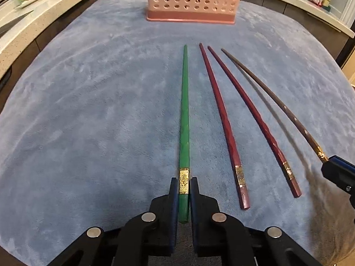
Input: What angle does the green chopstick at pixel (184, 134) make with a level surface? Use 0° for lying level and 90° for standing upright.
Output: 8 degrees
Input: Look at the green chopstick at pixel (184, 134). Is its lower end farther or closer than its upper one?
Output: Closer
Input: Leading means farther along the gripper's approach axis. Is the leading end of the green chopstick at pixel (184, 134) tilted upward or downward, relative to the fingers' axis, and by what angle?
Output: 37 degrees upward
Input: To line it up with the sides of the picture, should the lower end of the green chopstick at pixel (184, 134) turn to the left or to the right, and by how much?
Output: 0 degrees
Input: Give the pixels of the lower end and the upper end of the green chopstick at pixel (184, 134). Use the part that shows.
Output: (183, 223) and (185, 45)
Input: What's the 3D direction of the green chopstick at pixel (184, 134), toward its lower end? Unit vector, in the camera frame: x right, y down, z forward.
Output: [-0.03, 0.78, -0.62]
